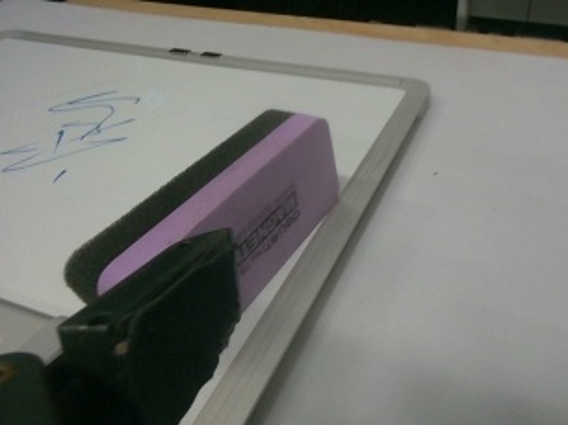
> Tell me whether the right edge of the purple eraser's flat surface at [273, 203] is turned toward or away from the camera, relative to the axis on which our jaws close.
away
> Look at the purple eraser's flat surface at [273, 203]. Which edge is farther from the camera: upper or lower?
lower
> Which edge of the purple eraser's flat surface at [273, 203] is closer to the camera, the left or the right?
left
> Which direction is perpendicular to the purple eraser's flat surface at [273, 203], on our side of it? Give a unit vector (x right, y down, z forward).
(0.78, 0.25, -0.57)
